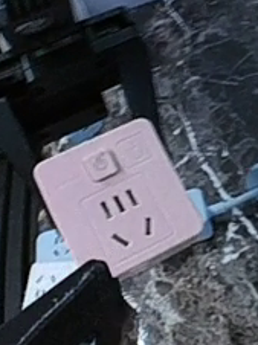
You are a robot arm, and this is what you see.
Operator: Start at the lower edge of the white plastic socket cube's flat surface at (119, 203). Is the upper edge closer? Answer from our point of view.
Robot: no
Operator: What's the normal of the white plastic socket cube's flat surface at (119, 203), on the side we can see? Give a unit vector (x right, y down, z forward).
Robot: (-0.03, -0.23, -0.97)
